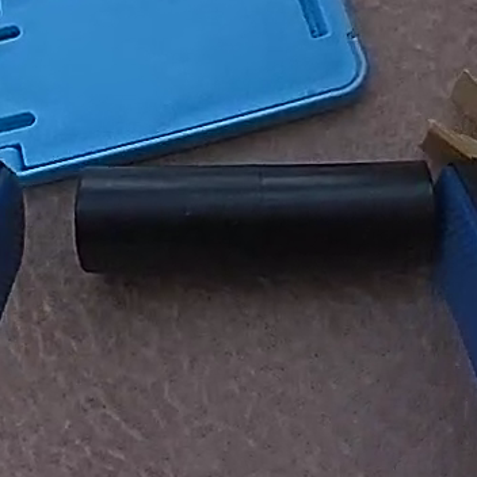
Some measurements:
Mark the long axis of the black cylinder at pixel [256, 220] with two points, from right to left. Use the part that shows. [437, 208] and [75, 222]
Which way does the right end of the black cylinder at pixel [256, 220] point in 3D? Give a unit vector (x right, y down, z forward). (1.00, -0.03, 0.00)
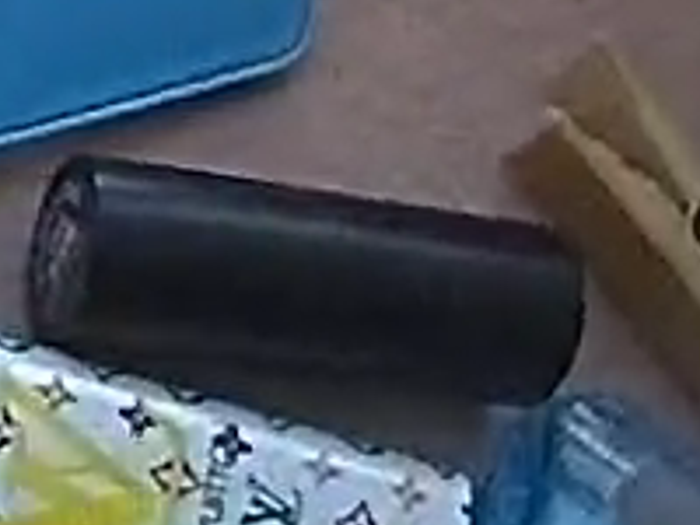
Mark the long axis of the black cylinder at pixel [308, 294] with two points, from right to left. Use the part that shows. [586, 328] and [28, 258]
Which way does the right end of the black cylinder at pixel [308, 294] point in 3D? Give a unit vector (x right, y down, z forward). (0.89, 0.12, 0.44)
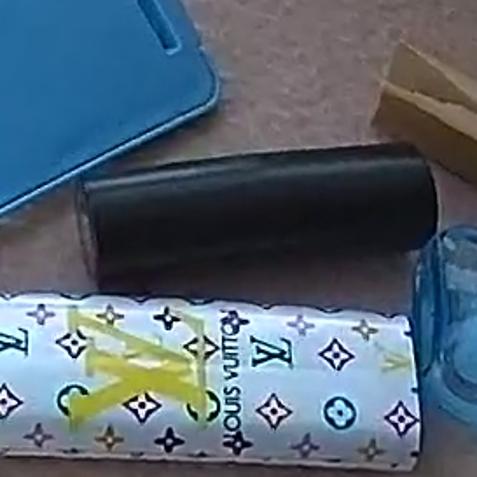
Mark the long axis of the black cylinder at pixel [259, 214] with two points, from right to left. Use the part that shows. [437, 192] and [82, 243]
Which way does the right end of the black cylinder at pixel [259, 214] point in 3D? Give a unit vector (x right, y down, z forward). (0.96, -0.17, 0.23)
